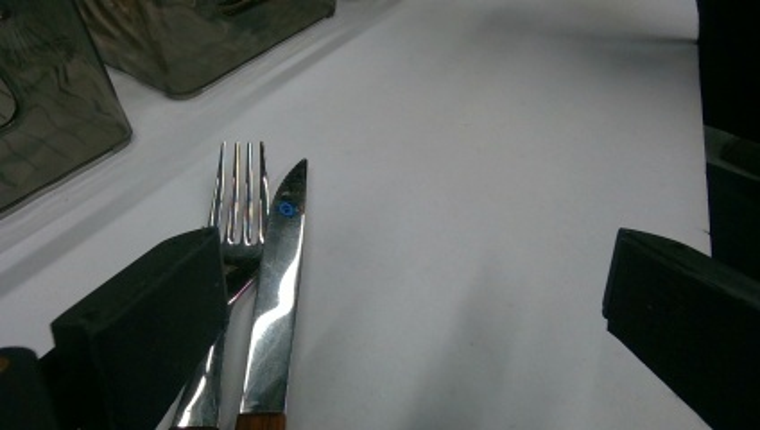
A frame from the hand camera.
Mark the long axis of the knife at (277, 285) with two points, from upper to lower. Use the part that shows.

(295, 158) and (258, 429)

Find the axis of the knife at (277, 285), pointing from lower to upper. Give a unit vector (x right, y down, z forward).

(-0.05, -0.77, 0.64)

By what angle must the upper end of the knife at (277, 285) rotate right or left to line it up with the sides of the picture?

Turn it 8 deg left

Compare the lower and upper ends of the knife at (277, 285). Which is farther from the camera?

The upper end

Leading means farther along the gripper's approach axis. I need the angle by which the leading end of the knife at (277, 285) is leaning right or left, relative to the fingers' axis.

3 deg left

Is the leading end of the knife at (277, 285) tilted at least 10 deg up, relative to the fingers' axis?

Yes

